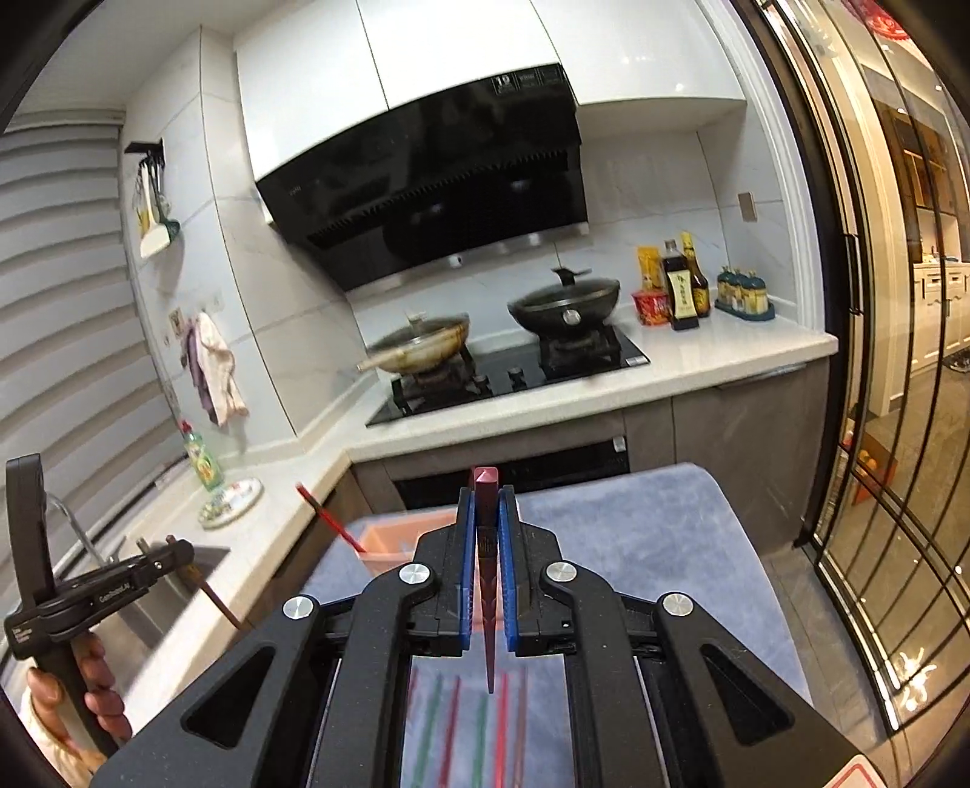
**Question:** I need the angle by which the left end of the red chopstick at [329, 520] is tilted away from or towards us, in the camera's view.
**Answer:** 17 degrees towards us

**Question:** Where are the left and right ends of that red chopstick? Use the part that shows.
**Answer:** [296, 485] and [364, 553]

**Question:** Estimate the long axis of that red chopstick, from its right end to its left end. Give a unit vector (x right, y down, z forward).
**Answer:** (-0.55, -0.78, -0.30)

